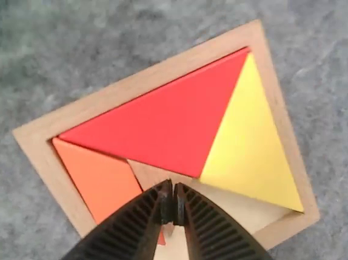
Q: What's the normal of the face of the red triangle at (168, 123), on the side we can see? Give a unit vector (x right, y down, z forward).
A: x=0.19, y=0.13, z=-0.97
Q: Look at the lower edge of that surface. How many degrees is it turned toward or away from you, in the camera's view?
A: away by 6 deg
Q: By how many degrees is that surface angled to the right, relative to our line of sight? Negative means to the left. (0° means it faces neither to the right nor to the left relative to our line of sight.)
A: 10
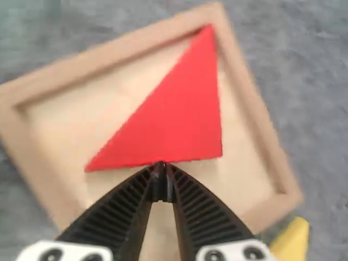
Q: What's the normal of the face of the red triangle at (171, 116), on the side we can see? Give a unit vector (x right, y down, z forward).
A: x=0.24, y=-0.01, z=-0.97
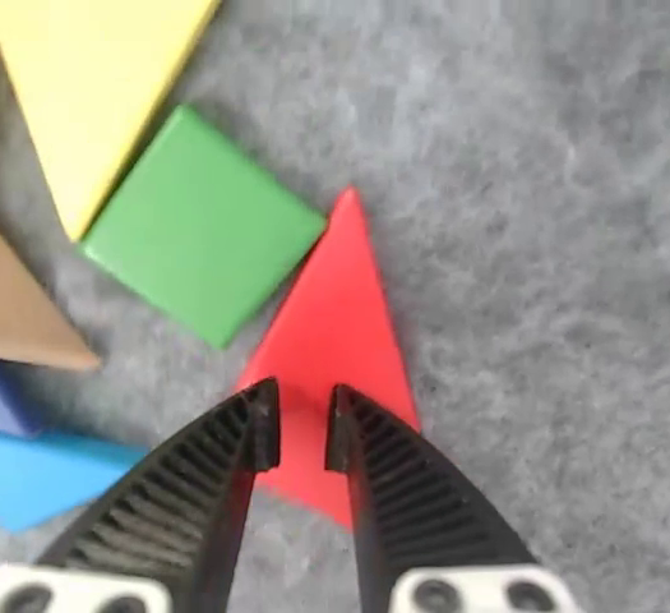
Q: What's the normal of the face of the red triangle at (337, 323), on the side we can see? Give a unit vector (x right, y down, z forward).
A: x=0.06, y=0.35, z=-0.94
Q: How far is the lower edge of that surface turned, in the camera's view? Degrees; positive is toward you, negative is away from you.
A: -22
